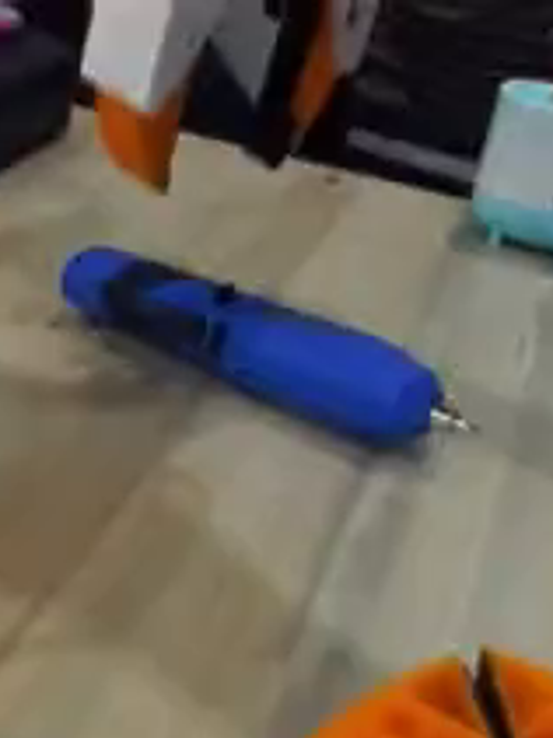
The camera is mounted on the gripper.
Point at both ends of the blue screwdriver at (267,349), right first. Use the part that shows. (468,433) and (65,265)
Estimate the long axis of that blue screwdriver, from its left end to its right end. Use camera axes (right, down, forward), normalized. x=0.84, y=0.36, z=-0.40
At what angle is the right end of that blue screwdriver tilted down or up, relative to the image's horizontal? 23 deg down.
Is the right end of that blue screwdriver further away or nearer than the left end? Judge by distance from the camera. Nearer.
